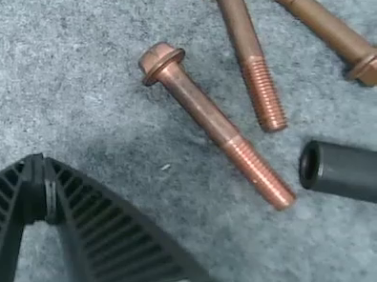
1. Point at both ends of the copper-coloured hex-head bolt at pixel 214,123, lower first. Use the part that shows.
288,206 and 149,49
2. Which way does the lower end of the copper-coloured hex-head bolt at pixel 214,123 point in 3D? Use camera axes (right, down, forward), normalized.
[0.63, 0.77, -0.05]
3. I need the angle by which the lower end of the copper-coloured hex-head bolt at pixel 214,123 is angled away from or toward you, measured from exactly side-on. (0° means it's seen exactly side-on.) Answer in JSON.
{"direction": "toward", "degrees": 3}
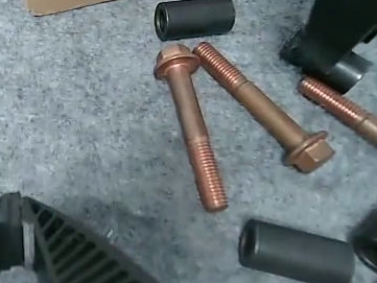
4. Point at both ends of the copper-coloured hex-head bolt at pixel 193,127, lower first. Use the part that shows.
216,211 and 171,45
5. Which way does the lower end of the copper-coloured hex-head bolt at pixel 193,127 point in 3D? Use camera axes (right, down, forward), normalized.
[0.22, 0.91, -0.34]
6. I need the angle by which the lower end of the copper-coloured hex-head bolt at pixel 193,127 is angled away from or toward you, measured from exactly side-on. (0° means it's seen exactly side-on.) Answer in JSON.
{"direction": "toward", "degrees": 22}
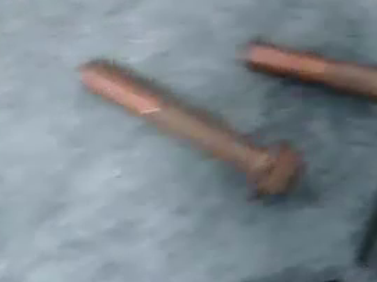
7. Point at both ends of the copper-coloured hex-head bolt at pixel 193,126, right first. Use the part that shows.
294,182 and 83,64
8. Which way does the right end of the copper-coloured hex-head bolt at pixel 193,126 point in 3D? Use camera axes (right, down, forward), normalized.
[0.80, 0.46, -0.38]
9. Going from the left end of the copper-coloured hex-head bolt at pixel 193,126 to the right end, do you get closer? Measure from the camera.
Yes.
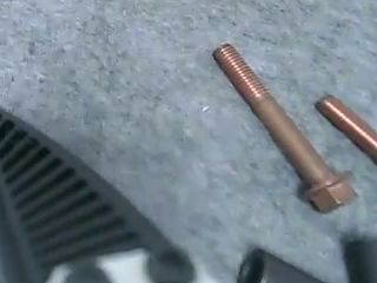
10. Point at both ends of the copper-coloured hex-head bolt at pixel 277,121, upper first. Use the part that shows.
219,47 and 341,206
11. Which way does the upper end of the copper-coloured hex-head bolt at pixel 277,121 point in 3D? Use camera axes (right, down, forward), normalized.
[-0.49, -0.83, 0.27]
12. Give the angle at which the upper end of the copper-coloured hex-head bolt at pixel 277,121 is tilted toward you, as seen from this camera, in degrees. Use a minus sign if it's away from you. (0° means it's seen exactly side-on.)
-14
